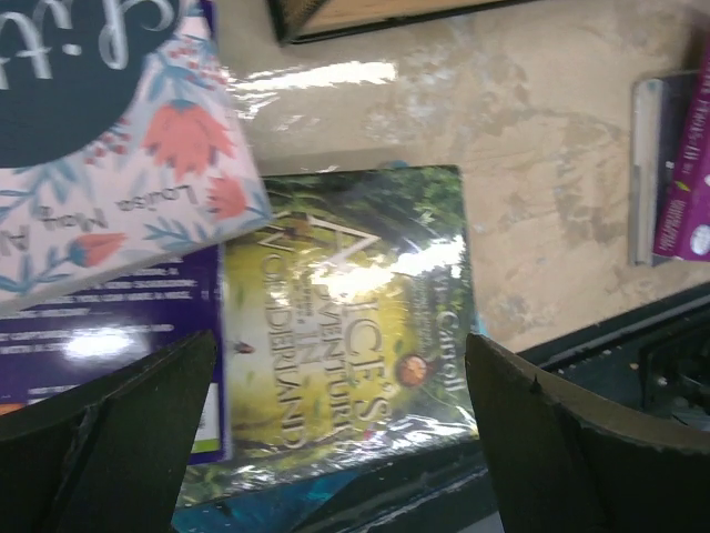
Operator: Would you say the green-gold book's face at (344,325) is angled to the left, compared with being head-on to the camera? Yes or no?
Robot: No.
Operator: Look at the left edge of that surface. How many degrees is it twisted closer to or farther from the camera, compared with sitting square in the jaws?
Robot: 15 degrees closer.
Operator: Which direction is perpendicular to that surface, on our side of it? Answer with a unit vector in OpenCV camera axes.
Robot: x=0.26, y=-0.01, z=-0.96
